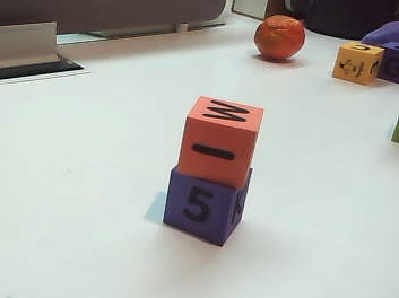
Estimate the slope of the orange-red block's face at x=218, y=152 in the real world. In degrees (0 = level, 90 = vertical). 90 degrees
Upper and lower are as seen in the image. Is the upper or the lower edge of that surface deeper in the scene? The lower edge
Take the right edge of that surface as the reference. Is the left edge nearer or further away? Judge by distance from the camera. Further away
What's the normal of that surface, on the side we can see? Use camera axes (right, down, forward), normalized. [-0.26, 0.39, -0.88]
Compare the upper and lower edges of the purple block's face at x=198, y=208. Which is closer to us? The upper edge
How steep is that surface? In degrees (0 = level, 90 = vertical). 90 degrees
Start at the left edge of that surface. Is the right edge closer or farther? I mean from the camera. Closer
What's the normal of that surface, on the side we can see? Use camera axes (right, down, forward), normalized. [-0.31, 0.36, -0.88]
